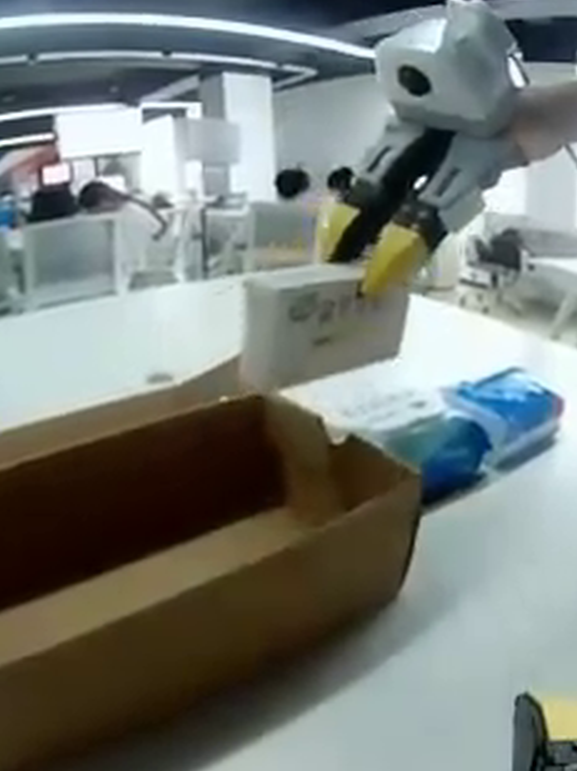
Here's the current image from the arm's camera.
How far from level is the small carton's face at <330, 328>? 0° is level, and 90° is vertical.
85 degrees
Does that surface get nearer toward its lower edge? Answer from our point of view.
no
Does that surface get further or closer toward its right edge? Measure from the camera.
further
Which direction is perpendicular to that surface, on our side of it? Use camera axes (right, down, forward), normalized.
x=0.61, y=0.39, z=-0.69
